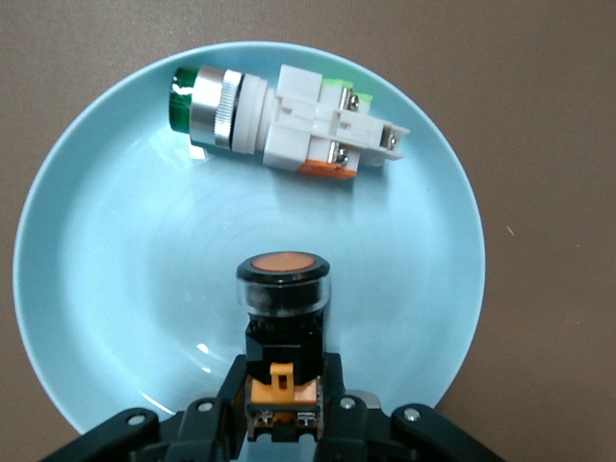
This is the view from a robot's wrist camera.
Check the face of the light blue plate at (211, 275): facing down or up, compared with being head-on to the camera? Down
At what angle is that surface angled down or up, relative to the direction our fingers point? 1° down
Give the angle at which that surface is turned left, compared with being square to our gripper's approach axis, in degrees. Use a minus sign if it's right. -8
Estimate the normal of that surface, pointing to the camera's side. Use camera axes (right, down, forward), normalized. (0.13, 0.09, -0.99)
